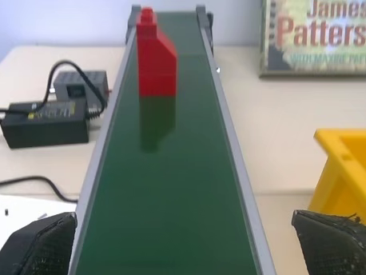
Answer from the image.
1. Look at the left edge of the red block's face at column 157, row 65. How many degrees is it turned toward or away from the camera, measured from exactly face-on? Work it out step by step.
Normal (right, down, forward): [0.08, 0.56, -0.83]
Result: Toward the camera by 1°.
